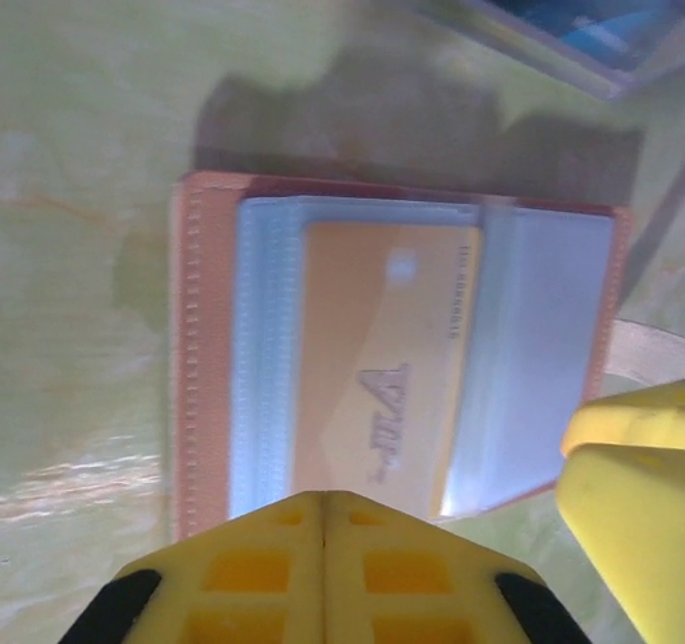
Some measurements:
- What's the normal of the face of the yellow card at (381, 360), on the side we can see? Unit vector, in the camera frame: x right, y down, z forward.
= x=0.56, y=0.23, z=-0.79
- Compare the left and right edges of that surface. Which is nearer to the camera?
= The left edge
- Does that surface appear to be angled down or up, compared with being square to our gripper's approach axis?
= Up
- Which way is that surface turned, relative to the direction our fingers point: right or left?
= Right
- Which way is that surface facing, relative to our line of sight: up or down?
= Down
